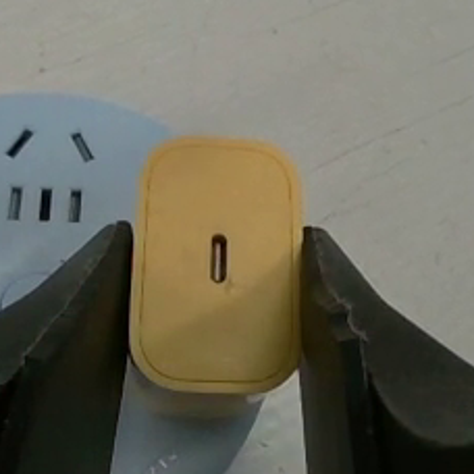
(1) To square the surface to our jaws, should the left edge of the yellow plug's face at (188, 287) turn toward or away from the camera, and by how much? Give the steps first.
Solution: Normal (right, down, forward): x=0.13, y=-0.25, z=-0.96
Line between the fingertips: x=1.00, y=0.01, z=-0.01
Result: turn it away from the camera by 8 degrees
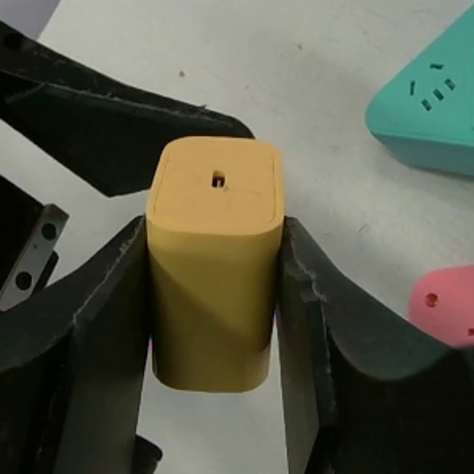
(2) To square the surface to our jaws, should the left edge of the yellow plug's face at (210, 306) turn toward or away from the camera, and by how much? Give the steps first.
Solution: Normal (right, down, forward): x=-0.03, y=0.59, z=-0.80
Line between the fingertips: x=1.00, y=0.01, z=-0.01
Result: turn it toward the camera by 1 degree
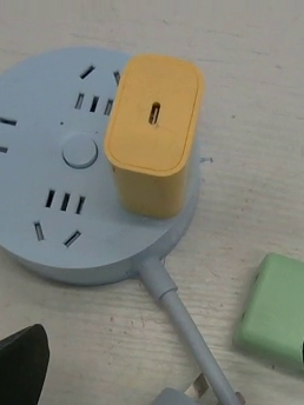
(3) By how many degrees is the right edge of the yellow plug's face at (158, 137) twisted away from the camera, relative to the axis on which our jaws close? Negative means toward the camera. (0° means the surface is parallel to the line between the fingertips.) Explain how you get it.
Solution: Normal (right, down, forward): x=-0.05, y=-0.35, z=-0.94
Line between the fingertips: x=1.00, y=0.00, z=-0.09
Result: 2
